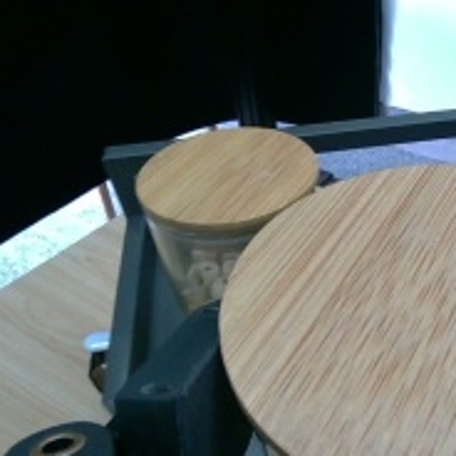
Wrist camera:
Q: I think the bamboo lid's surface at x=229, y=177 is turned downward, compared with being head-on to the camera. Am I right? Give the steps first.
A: Normal (right, down, forward): [-0.17, -0.79, -0.59]
Result: no
